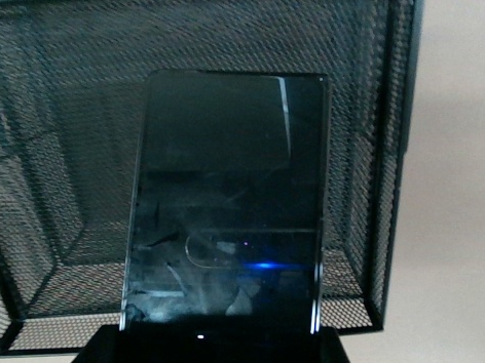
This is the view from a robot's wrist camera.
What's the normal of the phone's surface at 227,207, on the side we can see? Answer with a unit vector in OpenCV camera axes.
[-0.05, -0.13, -0.99]
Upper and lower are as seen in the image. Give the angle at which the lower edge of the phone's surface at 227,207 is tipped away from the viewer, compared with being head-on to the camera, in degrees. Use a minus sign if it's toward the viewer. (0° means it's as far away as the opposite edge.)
-3
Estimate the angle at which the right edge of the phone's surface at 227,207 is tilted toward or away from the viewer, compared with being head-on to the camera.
Toward by 5°.
